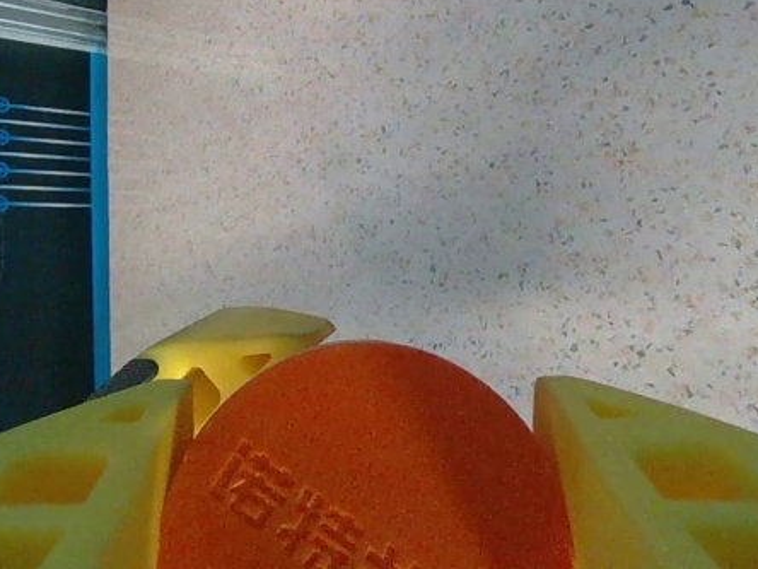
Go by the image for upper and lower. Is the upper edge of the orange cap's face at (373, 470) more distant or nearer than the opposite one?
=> more distant
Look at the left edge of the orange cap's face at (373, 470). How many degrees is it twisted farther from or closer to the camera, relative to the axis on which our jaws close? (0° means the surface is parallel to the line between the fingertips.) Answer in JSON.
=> {"direction": "none", "degrees": 0}
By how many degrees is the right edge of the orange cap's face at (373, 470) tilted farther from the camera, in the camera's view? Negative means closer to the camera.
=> 0
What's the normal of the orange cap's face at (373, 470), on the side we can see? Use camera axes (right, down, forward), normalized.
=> (0.01, -0.39, -0.92)
